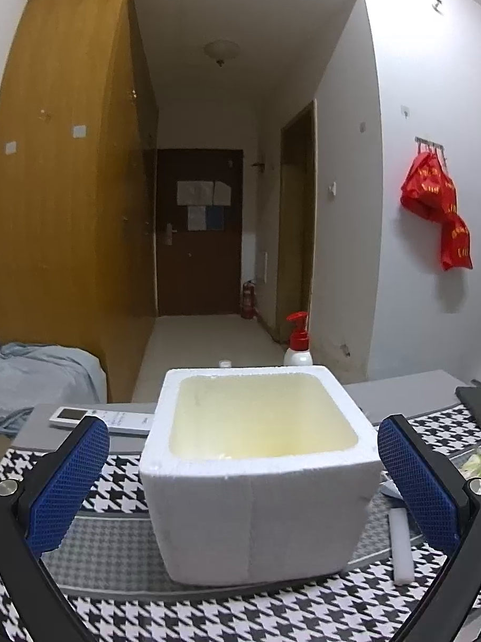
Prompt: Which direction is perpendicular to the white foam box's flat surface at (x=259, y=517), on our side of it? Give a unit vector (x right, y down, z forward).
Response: [0.09, 0.27, -0.96]

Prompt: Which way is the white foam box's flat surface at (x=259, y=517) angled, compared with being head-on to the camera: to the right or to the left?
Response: right

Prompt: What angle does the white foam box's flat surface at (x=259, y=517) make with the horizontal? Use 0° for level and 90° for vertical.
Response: 90°

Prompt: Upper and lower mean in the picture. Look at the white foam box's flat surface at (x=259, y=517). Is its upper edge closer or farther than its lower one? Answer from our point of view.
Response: closer

